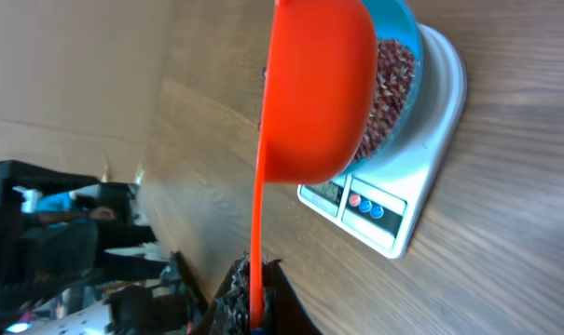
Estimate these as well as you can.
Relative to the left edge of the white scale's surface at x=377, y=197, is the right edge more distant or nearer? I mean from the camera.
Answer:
nearer
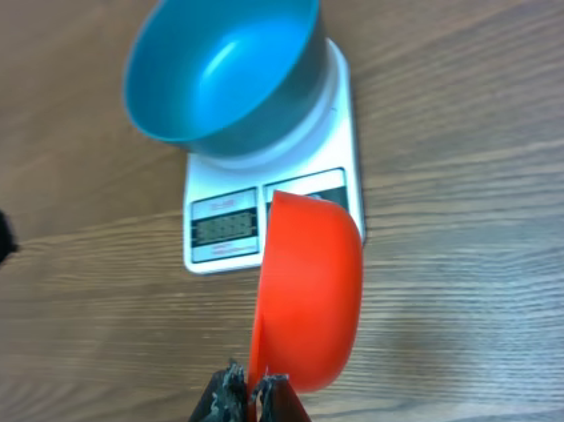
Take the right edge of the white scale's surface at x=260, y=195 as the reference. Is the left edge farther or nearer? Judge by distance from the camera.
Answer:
farther
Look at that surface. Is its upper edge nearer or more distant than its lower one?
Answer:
more distant
